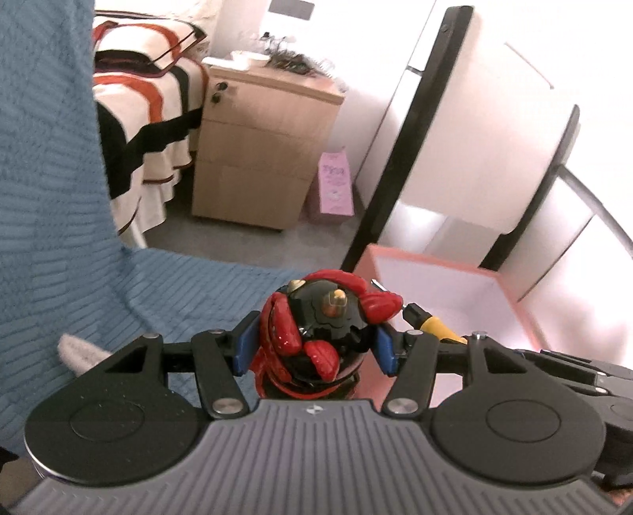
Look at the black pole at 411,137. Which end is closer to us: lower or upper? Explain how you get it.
Ends: lower 349,273; upper 462,3
Axis, upper to lower (right, down, forward): [-0.29, 0.76, 0.58]
Result: upper
